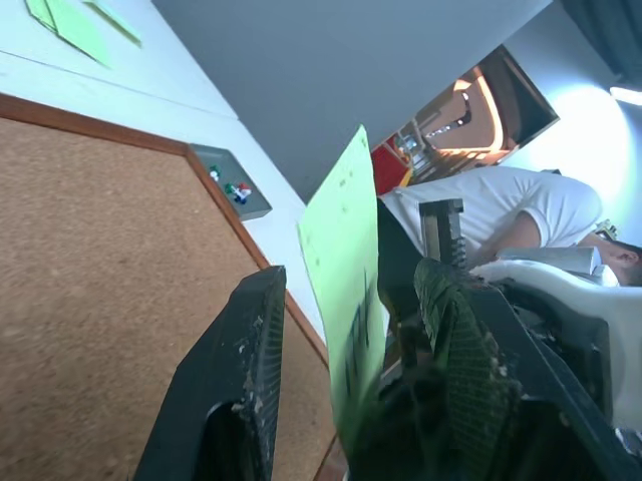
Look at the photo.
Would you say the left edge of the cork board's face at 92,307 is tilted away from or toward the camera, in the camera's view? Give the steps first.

Normal (right, down, forward): (0.76, -0.59, -0.28)
Result: Toward

